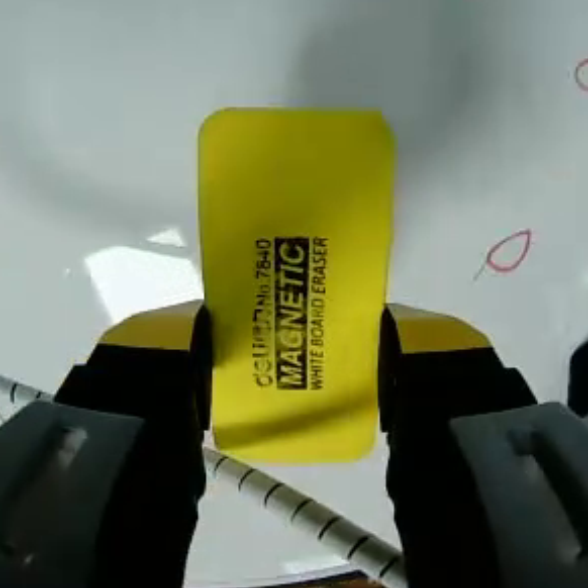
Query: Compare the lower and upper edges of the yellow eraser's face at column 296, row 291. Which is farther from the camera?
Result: lower
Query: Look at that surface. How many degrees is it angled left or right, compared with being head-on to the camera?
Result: 2 degrees right
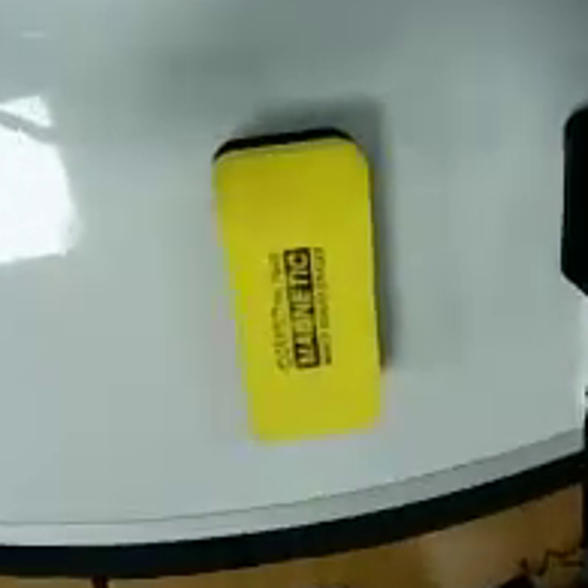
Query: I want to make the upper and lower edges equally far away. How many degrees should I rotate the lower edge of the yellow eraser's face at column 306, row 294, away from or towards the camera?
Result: turn it 26 degrees towards the camera
